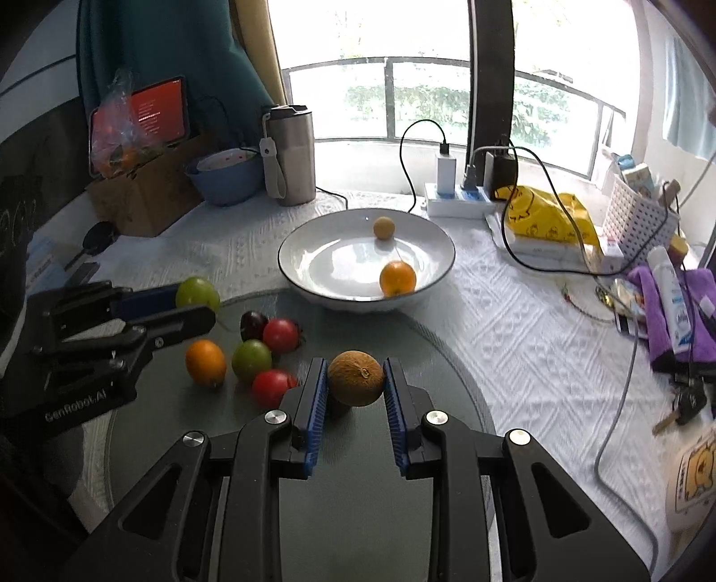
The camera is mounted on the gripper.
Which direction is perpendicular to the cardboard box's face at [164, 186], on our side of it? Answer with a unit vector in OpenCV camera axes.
x=0.97, y=0.18, z=-0.19
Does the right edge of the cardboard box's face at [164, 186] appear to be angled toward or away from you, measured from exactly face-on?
away from me
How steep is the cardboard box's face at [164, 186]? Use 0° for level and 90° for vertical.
87°
